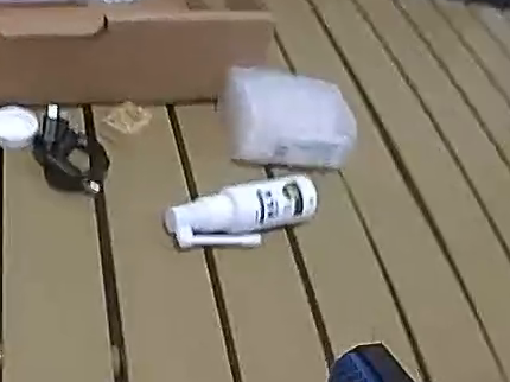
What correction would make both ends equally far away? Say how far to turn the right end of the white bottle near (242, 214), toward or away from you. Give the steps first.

Ends: right (316, 191); left (168, 235)
Axis, left to right (right, down, forward): (0.86, -0.24, 0.44)
Result: turn it 25° toward me

